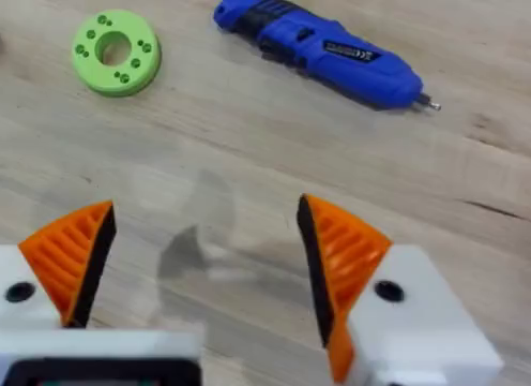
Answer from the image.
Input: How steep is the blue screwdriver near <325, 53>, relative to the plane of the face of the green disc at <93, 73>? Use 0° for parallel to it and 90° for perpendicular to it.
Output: 2 degrees
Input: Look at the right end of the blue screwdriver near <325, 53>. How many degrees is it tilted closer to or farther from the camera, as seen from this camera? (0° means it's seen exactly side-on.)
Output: 2 degrees closer
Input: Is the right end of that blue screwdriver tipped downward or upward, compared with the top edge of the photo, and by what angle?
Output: 24 degrees down
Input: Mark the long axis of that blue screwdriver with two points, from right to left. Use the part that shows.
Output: <442, 106> and <217, 4>
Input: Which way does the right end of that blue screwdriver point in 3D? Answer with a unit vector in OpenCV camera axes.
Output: [0.88, 0.48, -0.01]
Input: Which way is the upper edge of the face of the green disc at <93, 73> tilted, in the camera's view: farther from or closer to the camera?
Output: farther
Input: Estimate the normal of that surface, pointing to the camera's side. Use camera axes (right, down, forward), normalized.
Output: [0.09, -0.12, -0.99]
